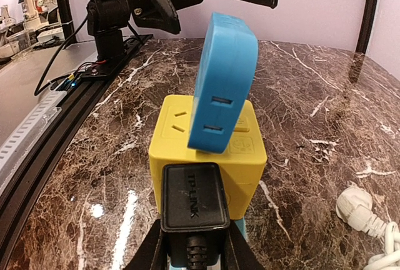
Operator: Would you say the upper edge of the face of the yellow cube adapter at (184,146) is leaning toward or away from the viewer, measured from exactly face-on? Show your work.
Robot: Normal (right, down, forward): x=0.06, y=-0.74, z=-0.67
Result: Away.
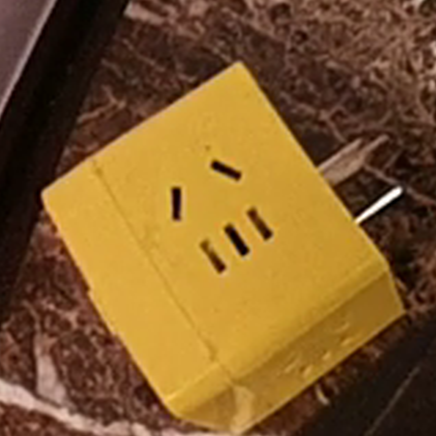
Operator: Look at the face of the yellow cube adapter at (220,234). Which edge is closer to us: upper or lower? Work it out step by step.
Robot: Normal (right, down, forward): x=-0.23, y=-0.27, z=-0.93
Result: Lower.
